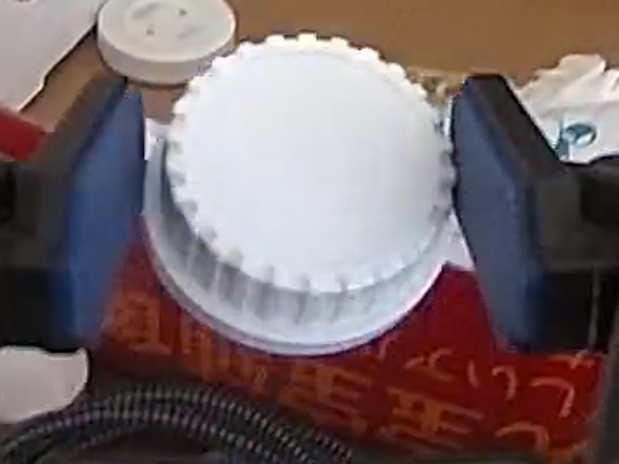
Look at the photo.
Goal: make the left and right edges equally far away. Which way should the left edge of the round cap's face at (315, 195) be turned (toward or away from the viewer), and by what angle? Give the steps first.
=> Normal (right, down, forward): x=0.03, y=-0.34, z=-0.94
Result: turn it 2° away from the viewer
